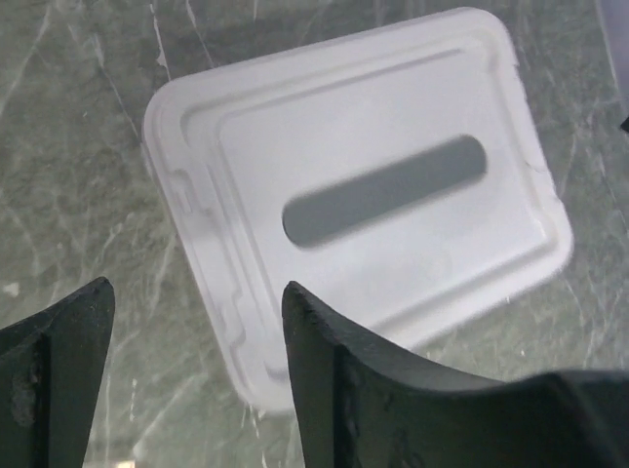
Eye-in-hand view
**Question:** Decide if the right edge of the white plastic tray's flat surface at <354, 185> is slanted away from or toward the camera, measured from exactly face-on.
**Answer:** away

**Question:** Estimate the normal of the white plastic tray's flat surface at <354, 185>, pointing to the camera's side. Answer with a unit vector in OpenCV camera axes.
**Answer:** (0.46, -0.04, -0.89)

